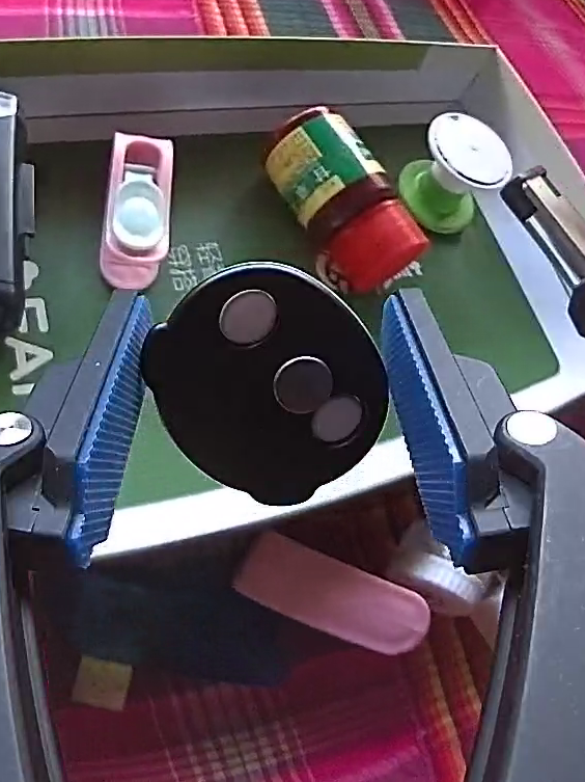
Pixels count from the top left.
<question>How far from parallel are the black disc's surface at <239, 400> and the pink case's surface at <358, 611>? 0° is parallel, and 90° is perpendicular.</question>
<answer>18 degrees</answer>
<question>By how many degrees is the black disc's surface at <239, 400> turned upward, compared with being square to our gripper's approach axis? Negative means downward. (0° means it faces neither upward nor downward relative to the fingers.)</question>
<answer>28</answer>
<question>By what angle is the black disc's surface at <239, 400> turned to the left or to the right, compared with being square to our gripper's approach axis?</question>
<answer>0 degrees</answer>
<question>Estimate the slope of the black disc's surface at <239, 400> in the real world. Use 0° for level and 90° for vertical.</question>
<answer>33 degrees</answer>
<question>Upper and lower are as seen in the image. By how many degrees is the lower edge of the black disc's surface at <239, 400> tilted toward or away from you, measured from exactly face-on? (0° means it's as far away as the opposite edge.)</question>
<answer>10 degrees away</answer>
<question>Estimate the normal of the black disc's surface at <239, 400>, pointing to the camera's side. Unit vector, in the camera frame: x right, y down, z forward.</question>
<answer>[0.06, 0.17, -0.98]</answer>
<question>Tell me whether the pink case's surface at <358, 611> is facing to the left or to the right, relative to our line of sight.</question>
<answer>Right</answer>
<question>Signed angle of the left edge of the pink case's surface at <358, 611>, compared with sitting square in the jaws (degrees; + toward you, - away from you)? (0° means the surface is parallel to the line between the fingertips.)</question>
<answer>9</answer>
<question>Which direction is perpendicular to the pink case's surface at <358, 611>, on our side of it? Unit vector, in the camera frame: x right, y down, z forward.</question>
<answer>[0.22, -0.11, -0.97]</answer>
